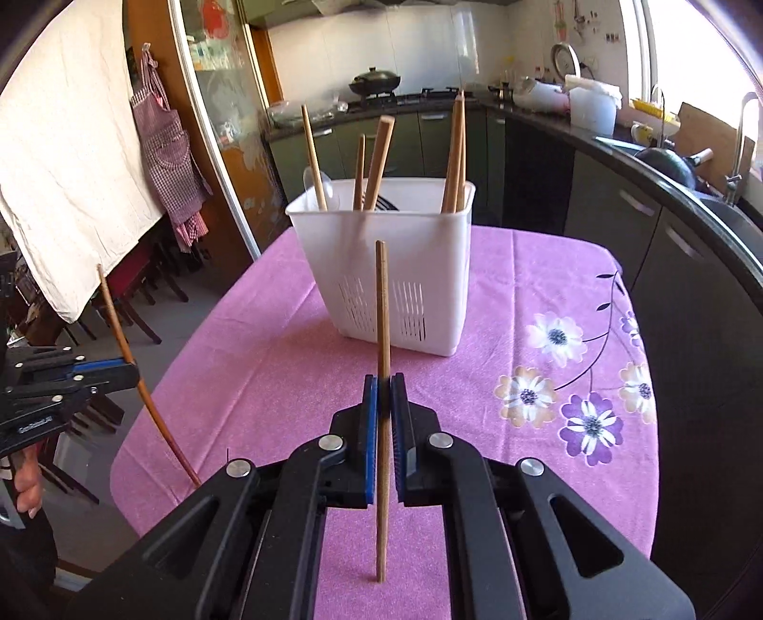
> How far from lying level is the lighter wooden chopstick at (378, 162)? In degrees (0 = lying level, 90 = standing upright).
66 degrees
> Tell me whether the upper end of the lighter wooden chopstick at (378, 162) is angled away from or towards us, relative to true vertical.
towards
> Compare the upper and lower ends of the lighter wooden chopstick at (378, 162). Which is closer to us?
upper
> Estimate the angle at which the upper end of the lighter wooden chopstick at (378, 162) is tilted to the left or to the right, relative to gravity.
right by 18 degrees
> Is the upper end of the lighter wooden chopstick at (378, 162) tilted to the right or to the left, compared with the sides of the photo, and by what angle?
right by 12 degrees
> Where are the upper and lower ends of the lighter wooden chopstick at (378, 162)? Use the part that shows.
(388, 115) and (368, 210)
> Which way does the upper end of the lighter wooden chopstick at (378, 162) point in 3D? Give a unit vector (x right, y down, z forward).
[0.18, -0.49, -0.85]
